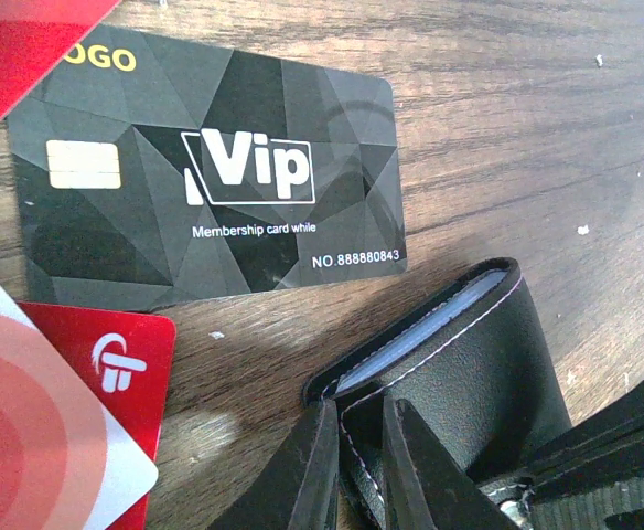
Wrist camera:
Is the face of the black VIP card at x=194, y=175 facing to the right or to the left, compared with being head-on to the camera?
to the right

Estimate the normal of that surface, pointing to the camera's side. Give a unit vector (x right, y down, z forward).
[0.50, -0.04, -0.87]

